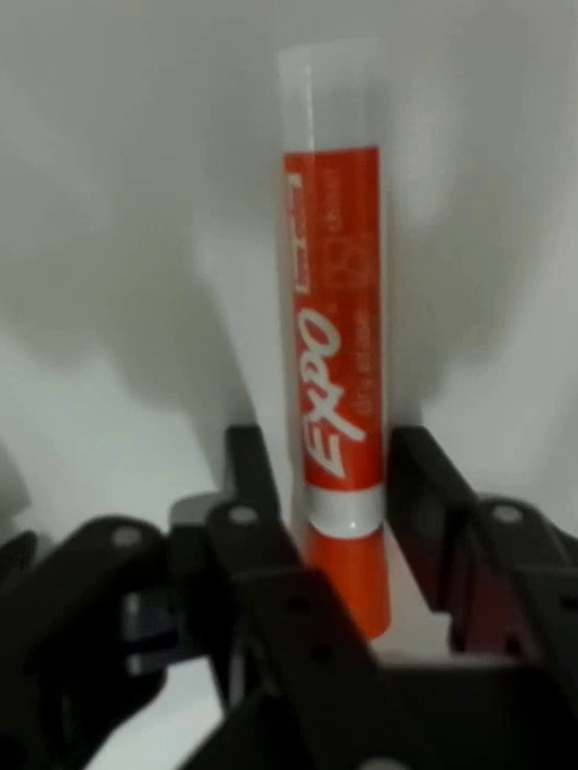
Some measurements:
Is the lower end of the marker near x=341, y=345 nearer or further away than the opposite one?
Further away
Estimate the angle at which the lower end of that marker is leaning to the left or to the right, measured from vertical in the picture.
Right by 1 degree
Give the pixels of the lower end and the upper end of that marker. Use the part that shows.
x=346, y=637 and x=337, y=41
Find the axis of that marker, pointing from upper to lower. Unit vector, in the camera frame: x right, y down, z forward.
(0.04, 0.94, 0.34)
